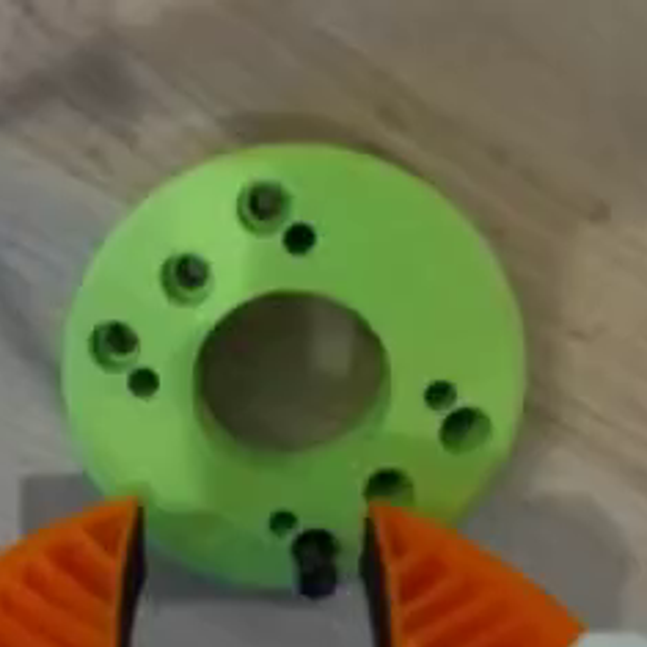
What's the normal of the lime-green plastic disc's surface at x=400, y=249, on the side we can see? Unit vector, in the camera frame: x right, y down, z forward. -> x=0.05, y=0.25, z=-0.97
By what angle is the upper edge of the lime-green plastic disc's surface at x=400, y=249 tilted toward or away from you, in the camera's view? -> 11 degrees toward me.
